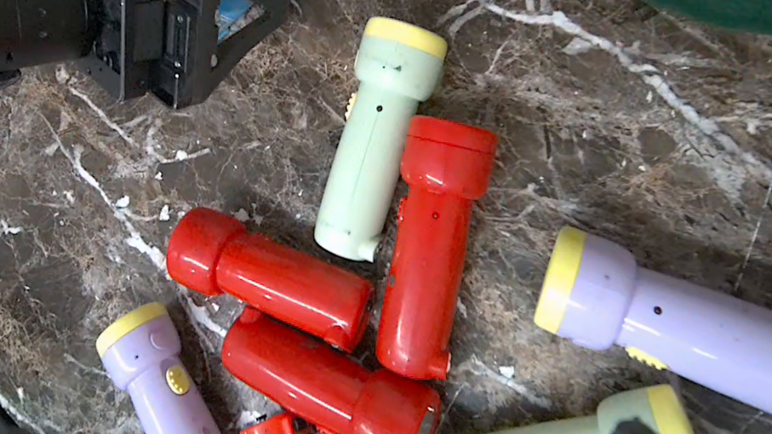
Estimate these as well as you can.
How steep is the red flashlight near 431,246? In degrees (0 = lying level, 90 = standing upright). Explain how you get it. Ends: upper 454,122; lower 406,377
Axis, lower to upper (right, down, forward): [0.20, -0.97, -0.12]
Up: [-0.31, -0.01, -0.95]
Result: 4 deg
